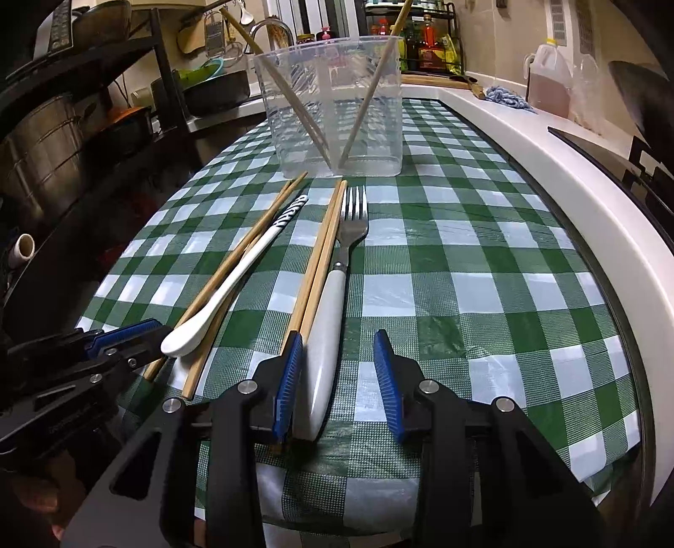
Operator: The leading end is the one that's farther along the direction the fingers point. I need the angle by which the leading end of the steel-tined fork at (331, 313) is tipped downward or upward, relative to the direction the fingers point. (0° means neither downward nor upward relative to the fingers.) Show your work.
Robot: Ends: upper (359, 187); lower (303, 438)
Axis, lower to upper (right, down, forward): (0.16, -0.70, 0.70)
Fingers: (0.00, -0.25, 0.97)
Result: 31° up
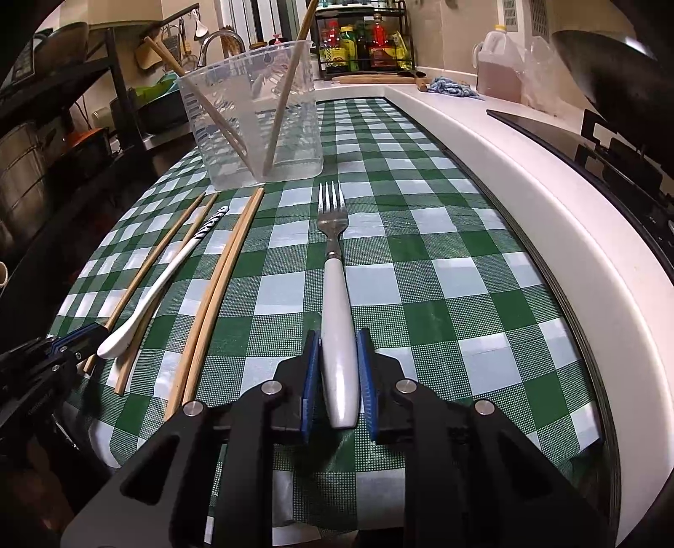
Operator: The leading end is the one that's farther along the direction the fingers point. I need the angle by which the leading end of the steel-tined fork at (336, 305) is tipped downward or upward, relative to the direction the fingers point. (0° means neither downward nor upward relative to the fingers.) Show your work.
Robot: Ends: upper (330, 181); lower (342, 428)
Axis, lower to upper (right, down, forward): (-0.04, -0.69, 0.73)
Fingers: (0.00, -0.25, 0.97)
Result: 29° up
